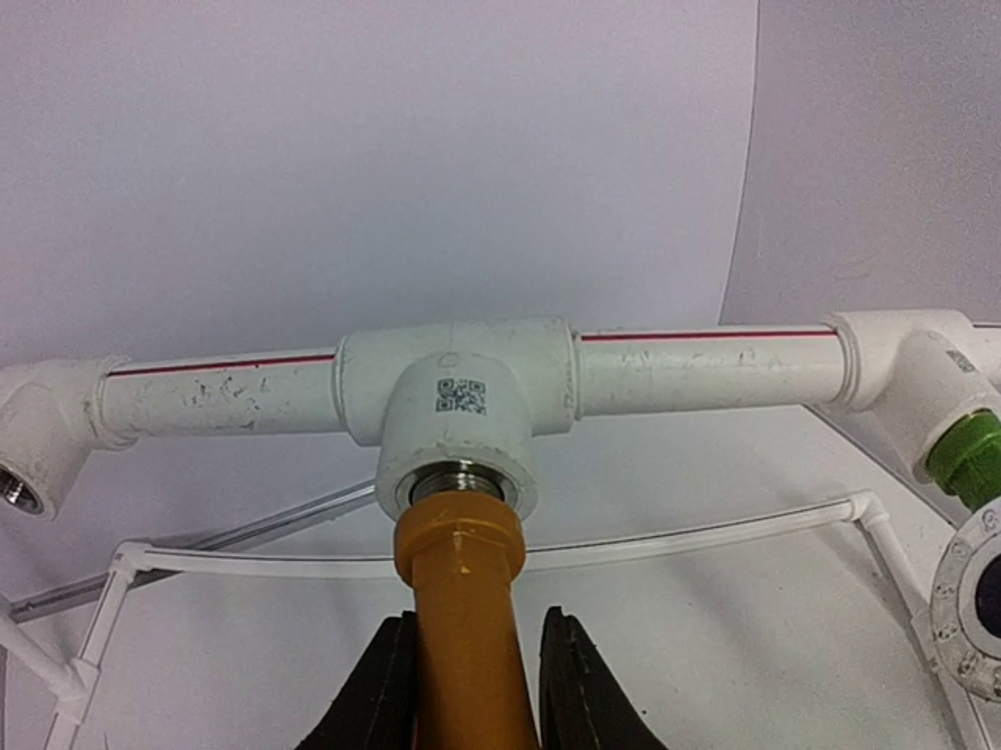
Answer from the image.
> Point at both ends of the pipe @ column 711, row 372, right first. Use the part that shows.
column 844, row 364 and column 578, row 378
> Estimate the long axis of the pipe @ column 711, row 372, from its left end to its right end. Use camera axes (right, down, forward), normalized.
(1.00, -0.04, 0.00)
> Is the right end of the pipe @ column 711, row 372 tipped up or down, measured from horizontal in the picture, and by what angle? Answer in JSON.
{"direction": "up", "degrees": 3}
